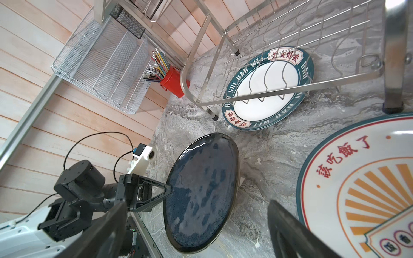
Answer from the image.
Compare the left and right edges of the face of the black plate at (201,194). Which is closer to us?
The right edge.
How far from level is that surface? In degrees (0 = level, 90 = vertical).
2°.
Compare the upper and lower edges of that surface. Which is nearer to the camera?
The lower edge.
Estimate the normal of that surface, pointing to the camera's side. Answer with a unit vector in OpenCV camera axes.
x=-0.67, y=-0.41, z=-0.62
